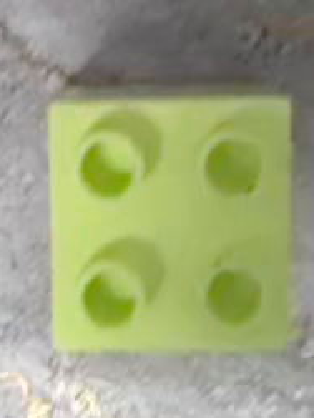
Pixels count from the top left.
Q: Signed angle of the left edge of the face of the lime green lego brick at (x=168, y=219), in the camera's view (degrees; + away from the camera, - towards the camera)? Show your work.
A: Normal (right, down, forward): (0.03, 0.14, -0.99)
Result: -2
